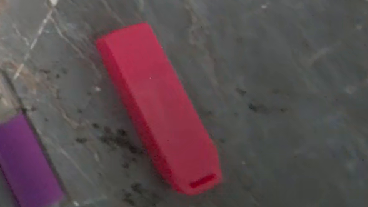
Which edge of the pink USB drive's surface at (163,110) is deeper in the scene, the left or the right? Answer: The right edge
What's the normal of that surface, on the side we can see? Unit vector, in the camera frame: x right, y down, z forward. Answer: x=0.60, y=-0.02, z=-0.80
